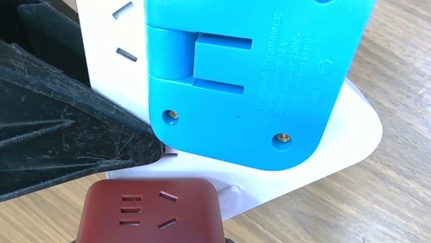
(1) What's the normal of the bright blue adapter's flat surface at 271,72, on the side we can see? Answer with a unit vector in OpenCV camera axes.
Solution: (-0.25, 0.50, -0.83)
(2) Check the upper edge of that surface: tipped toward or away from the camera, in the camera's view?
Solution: Toward
